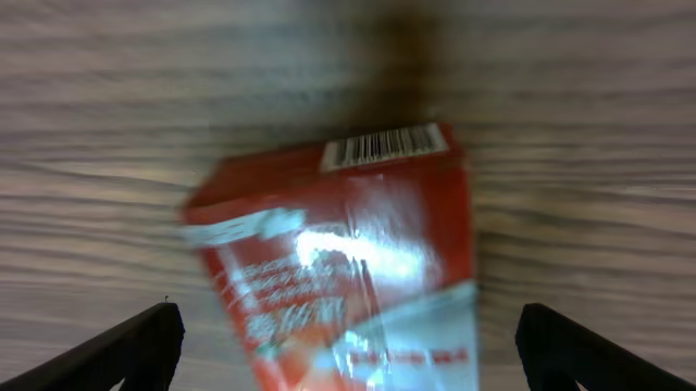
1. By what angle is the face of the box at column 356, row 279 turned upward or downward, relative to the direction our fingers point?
0°
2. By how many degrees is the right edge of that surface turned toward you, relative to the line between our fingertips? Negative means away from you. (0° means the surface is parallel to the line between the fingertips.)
5
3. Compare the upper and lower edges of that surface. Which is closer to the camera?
The upper edge
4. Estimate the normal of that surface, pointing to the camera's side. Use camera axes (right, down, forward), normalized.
[-0.08, 0.42, -0.90]
